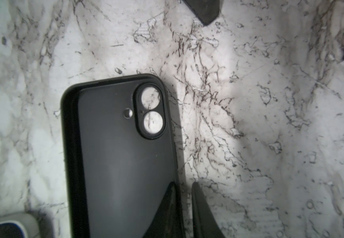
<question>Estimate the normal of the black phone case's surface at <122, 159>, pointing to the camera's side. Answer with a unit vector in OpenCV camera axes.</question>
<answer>[-0.07, -0.05, -1.00]</answer>
